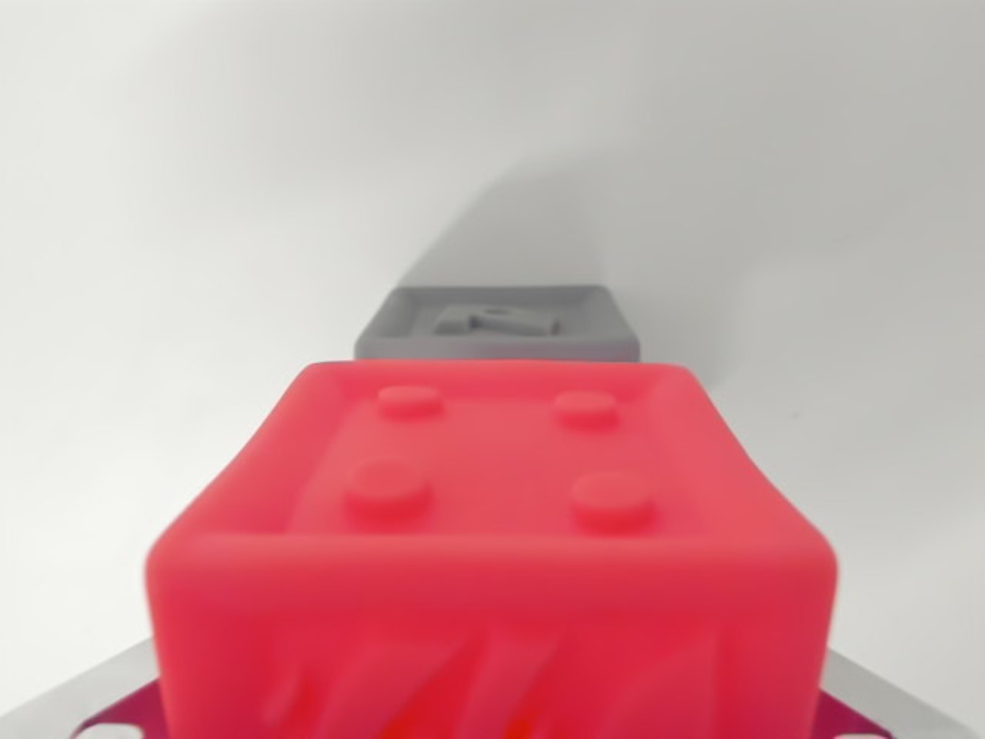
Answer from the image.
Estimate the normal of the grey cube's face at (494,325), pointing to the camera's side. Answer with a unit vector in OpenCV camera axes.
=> [-0.01, -0.96, -0.28]
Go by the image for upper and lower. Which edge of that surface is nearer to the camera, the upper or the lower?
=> lower
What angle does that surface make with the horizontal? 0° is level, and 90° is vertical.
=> 89 degrees
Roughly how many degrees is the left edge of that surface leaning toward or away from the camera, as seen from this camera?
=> 3 degrees away
